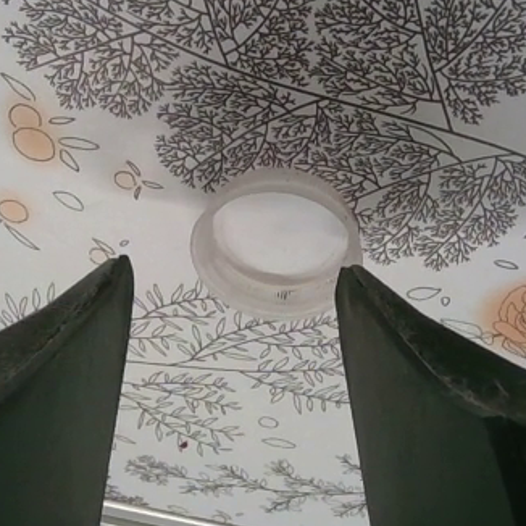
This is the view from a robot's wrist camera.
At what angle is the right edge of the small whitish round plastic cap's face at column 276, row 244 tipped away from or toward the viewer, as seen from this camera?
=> 7° toward
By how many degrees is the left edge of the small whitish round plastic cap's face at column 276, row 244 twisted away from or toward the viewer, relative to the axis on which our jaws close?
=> 8° away
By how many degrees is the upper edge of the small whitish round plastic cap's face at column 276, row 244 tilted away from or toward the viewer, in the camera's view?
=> 39° toward
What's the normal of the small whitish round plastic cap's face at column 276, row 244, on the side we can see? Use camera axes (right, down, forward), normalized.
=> (-0.11, 0.64, -0.76)
